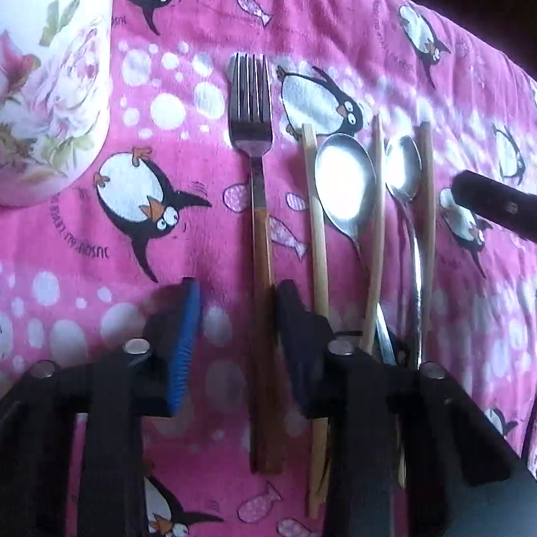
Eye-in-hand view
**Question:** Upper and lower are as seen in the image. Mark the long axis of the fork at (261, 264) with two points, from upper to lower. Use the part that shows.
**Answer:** (246, 52) and (268, 474)

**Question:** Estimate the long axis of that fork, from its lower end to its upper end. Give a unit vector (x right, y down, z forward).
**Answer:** x=-0.06, y=-0.97, z=0.25

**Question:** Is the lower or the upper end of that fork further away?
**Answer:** the upper end

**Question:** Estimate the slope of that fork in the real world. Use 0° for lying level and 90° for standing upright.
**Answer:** 0°

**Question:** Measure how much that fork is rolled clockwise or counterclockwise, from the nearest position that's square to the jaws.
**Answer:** counterclockwise by 2°

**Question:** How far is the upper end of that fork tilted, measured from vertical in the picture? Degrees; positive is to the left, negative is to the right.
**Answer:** 3

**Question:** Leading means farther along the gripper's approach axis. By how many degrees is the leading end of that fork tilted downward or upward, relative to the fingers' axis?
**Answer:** upward by 51°

